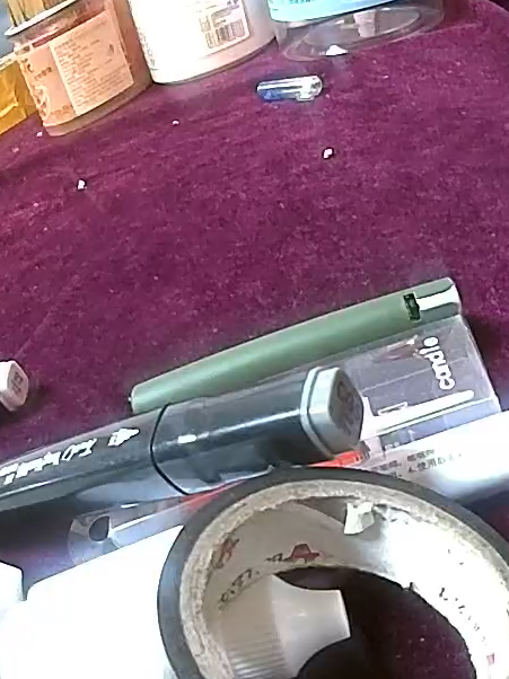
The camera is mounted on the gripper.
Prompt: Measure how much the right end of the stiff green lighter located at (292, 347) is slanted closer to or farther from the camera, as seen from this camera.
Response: 8° closer

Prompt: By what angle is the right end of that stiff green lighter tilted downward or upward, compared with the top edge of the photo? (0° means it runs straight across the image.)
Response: 18° up

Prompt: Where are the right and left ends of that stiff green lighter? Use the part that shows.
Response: (458, 297) and (131, 406)

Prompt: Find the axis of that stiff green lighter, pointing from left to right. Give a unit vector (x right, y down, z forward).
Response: [0.94, -0.30, -0.19]

